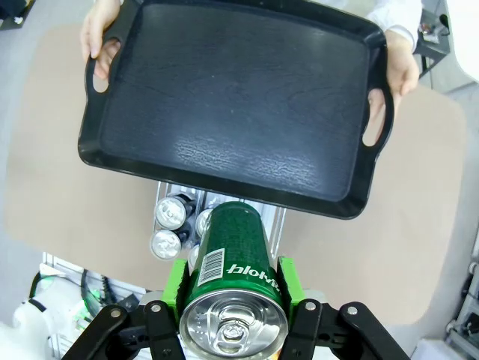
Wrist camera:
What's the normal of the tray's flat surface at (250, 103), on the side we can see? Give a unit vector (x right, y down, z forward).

x=-0.01, y=0.05, z=-1.00

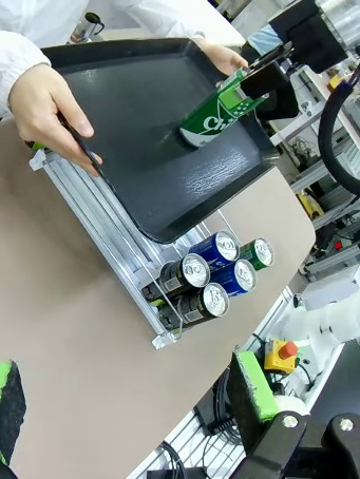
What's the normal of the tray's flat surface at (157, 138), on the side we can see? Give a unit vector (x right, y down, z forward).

x=0.61, y=-0.35, z=-0.71

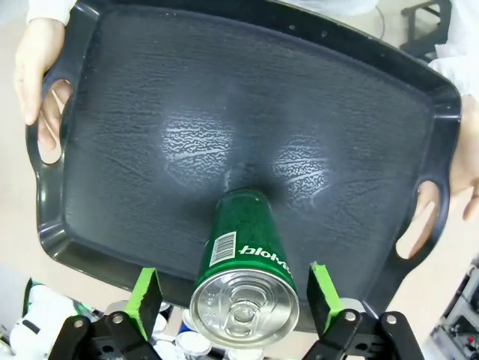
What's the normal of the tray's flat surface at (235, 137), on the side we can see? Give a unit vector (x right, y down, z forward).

x=-0.03, y=0.23, z=-0.97

